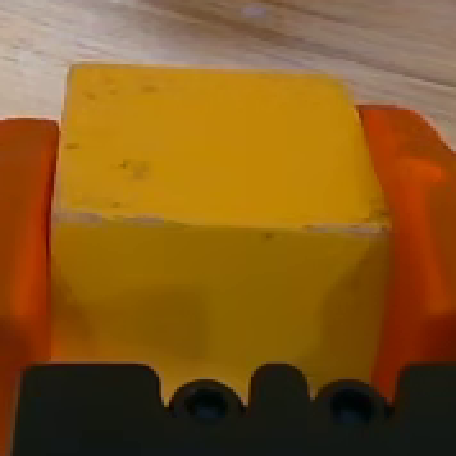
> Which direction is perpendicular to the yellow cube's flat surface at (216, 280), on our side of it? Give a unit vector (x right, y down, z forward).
[0.06, 0.54, -0.84]
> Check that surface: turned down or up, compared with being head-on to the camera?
down
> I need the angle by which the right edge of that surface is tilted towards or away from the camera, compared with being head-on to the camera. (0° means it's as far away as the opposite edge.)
4° away
